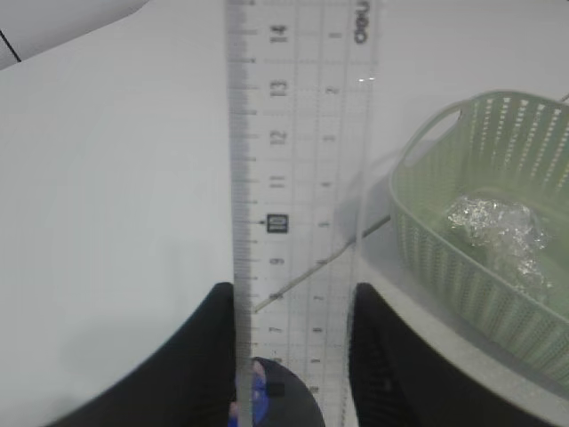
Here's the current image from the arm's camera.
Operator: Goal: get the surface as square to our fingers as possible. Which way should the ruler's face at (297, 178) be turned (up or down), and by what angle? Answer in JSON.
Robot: {"turn": "none", "degrees": 0}
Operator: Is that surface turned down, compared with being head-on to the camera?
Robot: yes
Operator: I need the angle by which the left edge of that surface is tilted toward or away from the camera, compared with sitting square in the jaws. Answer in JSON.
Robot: {"direction": "toward", "degrees": 3}
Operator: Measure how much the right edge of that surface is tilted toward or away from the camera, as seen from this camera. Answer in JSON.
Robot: {"direction": "away", "degrees": 5}
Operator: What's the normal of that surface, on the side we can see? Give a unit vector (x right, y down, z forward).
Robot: (0.05, 0.39, -0.92)
